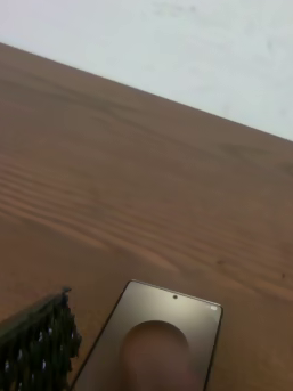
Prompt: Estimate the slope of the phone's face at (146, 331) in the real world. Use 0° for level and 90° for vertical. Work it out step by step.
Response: Normal (right, down, forward): x=0.13, y=-0.76, z=-0.63
Up: x=0.15, y=-0.79, z=-0.59
Result: 3°

